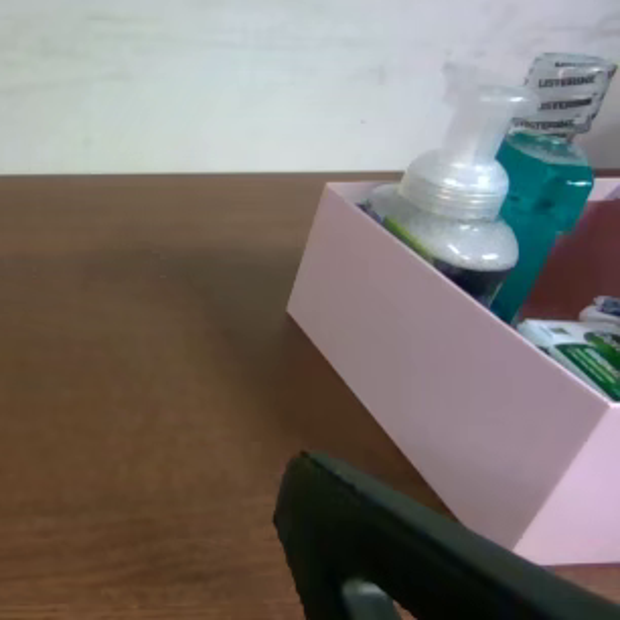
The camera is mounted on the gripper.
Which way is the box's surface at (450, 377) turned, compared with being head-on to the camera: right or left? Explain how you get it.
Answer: Normal (right, down, forward): x=-0.87, y=0.06, z=-0.50
Result: Left
